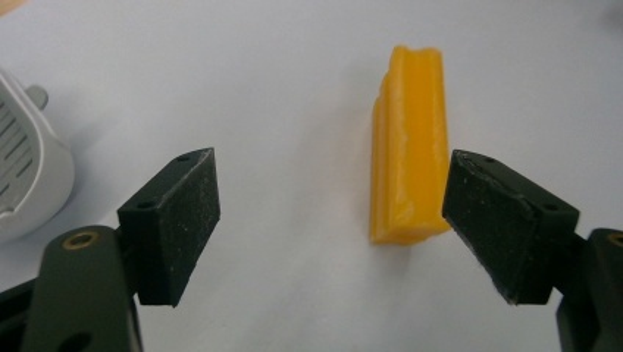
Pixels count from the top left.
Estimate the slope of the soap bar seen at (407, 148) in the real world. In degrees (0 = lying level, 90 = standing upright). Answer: 1 deg
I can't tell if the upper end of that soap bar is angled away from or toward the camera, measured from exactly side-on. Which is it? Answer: away
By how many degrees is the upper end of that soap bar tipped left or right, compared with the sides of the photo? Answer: 2 deg right
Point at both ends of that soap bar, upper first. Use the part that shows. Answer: (410, 46) and (403, 245)
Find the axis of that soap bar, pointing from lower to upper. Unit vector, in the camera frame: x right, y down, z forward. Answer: (0.13, -0.95, 0.30)
